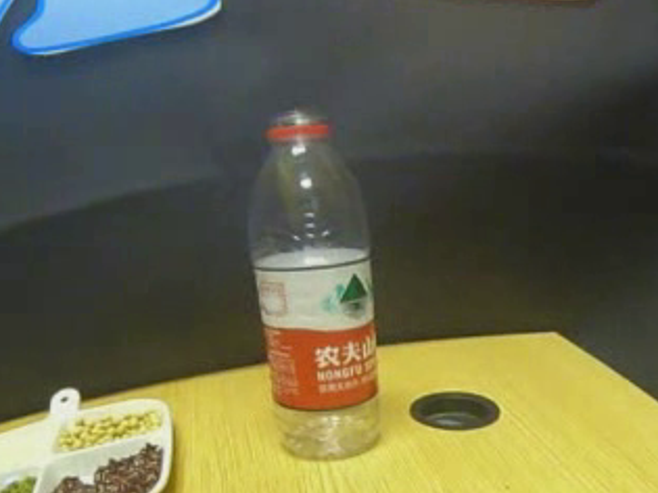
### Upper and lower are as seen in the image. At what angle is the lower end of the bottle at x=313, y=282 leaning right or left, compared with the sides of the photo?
4° right.

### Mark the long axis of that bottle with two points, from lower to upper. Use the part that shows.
x=326, y=458 and x=300, y=111

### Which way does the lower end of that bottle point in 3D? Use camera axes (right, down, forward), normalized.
x=0.06, y=1.00, z=-0.04

